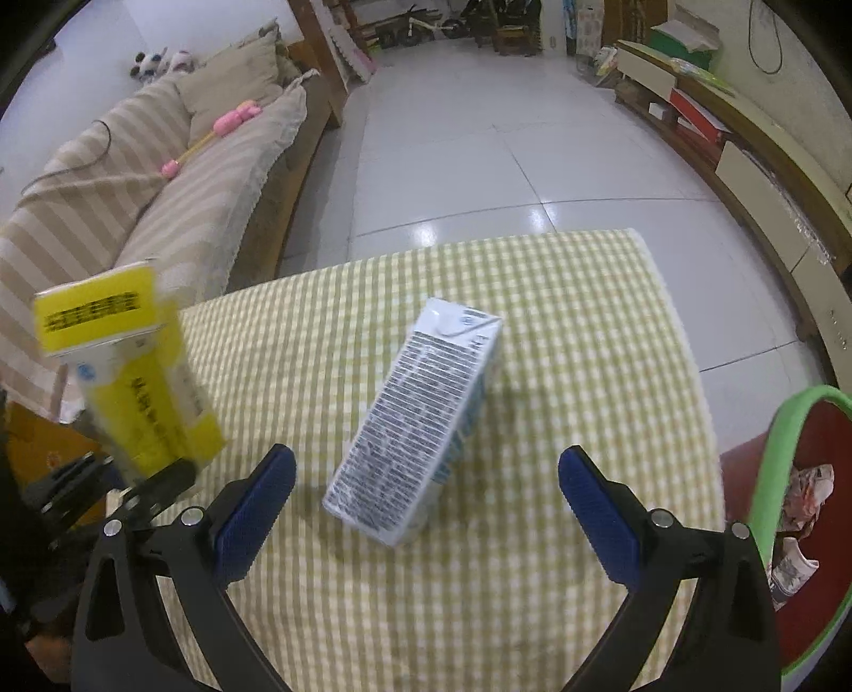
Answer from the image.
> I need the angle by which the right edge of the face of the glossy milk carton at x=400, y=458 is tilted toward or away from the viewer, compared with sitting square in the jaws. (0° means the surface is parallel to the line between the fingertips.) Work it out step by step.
Normal (right, down, forward): [-0.20, -0.48, -0.85]
Line between the fingertips: [1.00, 0.00, 0.00]
Result: 12° toward
